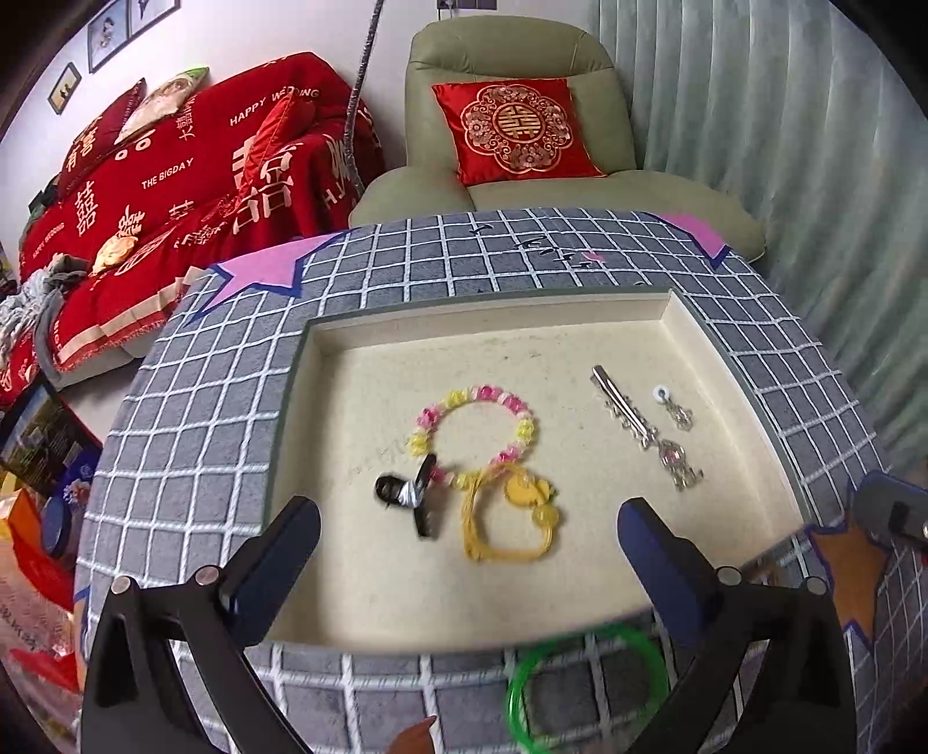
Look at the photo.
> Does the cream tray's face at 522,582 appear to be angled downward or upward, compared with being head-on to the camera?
Up
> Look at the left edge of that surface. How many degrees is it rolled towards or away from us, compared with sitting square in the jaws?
3 deg away
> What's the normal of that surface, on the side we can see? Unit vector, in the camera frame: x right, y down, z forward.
(-0.04, -0.66, -0.75)
